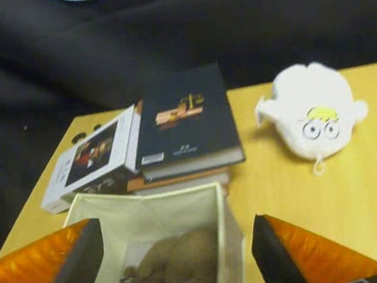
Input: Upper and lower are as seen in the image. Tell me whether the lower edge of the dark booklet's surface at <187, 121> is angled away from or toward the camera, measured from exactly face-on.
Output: Toward
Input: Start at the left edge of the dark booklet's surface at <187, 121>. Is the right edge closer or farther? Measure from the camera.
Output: Closer
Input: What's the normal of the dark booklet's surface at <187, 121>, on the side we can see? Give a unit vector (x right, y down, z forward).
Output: (-0.29, -0.68, -0.67)
